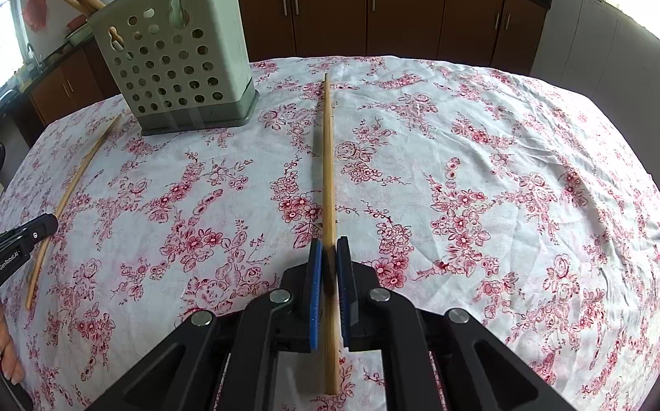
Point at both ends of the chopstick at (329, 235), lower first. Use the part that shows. (332, 394) and (326, 73)
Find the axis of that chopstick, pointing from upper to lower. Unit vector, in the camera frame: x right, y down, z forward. (0.02, 0.83, -0.56)
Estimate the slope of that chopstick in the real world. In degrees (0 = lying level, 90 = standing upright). 2 degrees.
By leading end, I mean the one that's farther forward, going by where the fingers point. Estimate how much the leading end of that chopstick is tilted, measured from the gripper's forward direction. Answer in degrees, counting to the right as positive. -1
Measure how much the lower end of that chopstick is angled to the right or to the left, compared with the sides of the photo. Right by 1 degree.
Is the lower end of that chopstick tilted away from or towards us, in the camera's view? Towards.
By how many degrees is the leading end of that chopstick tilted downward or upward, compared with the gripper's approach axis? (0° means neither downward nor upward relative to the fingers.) Up by 36 degrees.
